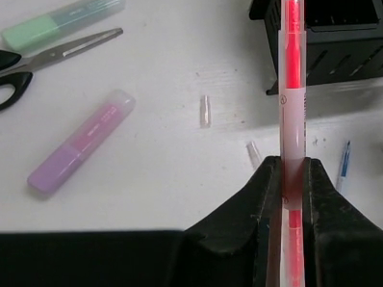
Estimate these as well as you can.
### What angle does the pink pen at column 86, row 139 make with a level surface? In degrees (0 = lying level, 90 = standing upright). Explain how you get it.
Ends: upper column 129, row 94; lower column 37, row 189
Axis, lower to upper (right, down, forward): [0.59, -0.77, 0.26]
Up: [0.03, -0.22, -0.97]
Result: 4°

